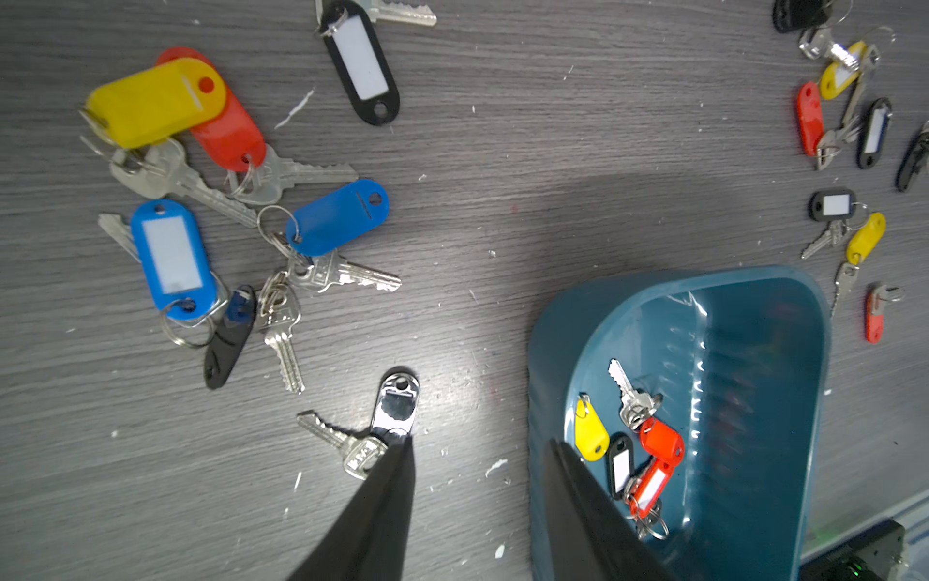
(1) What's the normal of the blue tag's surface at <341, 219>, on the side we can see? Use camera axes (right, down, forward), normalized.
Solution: x=0.28, y=0.11, z=-0.95
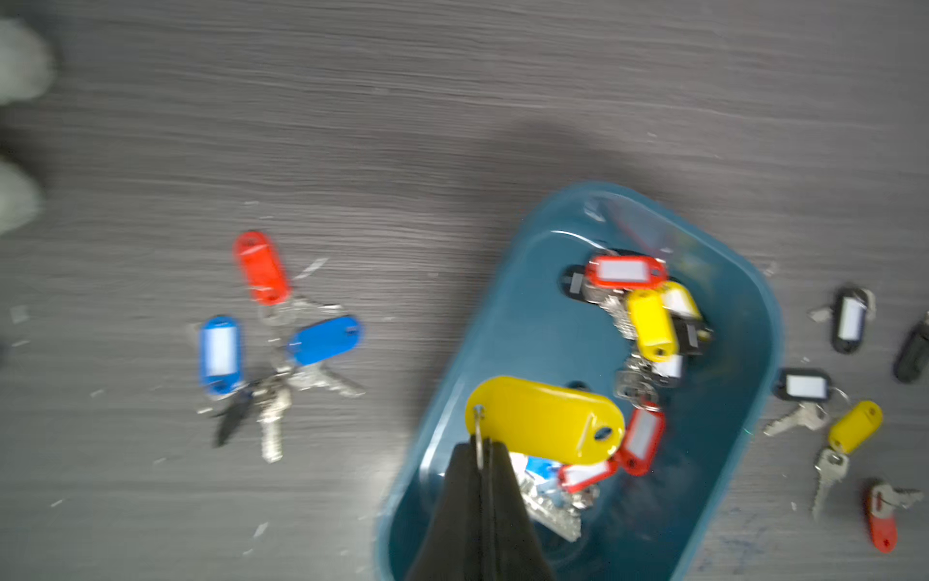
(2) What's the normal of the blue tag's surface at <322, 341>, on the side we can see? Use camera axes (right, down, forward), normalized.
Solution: x=0.07, y=-0.06, z=-1.00
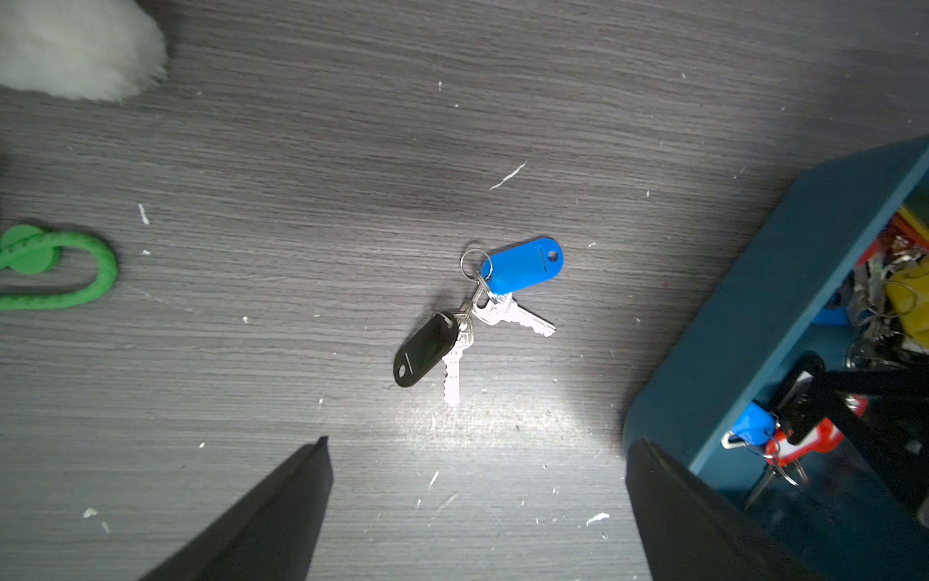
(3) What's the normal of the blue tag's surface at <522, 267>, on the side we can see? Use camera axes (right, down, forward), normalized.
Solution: x=0.09, y=0.04, z=-0.99
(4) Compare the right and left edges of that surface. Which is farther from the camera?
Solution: the right edge
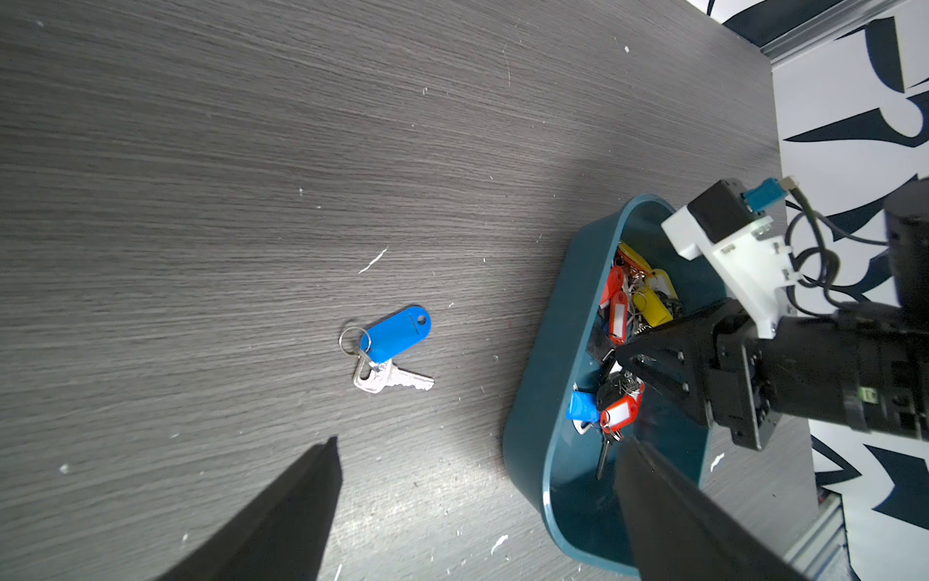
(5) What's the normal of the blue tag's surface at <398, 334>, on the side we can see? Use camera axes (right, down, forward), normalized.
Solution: x=0.45, y=-0.16, z=-0.88
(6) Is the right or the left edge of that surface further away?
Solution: the right edge
